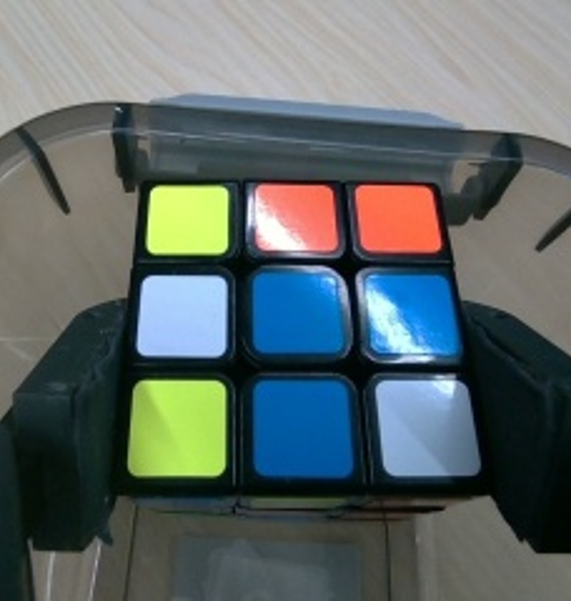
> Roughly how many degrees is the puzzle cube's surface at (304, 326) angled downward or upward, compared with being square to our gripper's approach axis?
42° up
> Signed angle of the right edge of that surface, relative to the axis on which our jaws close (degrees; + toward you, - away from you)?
0
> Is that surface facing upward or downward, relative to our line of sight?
up
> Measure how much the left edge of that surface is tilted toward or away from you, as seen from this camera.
7° toward
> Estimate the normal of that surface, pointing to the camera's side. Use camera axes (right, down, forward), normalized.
[0.09, -0.41, -0.91]
